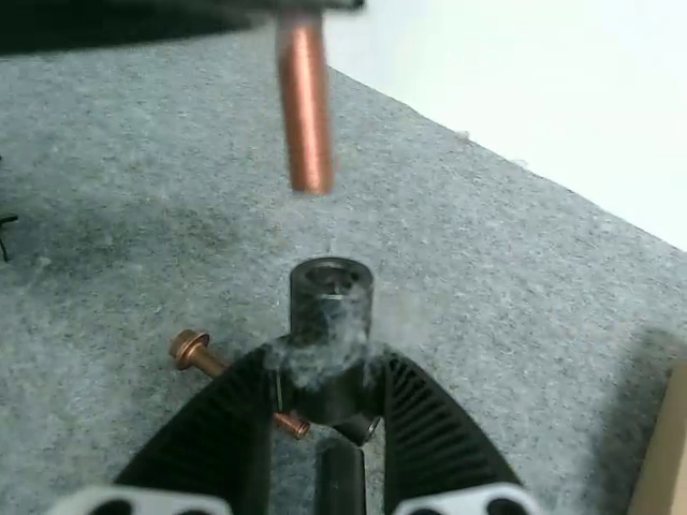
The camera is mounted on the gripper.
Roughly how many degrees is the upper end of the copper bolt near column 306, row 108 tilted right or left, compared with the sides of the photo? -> left by 4 deg
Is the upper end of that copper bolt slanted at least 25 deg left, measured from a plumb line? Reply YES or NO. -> NO
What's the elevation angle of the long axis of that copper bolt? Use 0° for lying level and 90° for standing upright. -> 60 deg
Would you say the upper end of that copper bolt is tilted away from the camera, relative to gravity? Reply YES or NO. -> YES
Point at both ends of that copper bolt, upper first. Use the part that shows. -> column 300, row 11 and column 312, row 194
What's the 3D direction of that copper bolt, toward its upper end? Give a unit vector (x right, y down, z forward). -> x=-0.05, y=-0.97, z=-0.22
